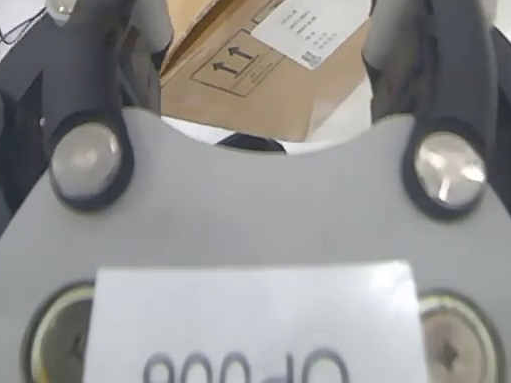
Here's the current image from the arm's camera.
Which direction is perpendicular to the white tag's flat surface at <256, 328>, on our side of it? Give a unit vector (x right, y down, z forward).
[-0.04, -0.30, -0.95]
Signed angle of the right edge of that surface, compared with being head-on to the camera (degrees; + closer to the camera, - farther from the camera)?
2
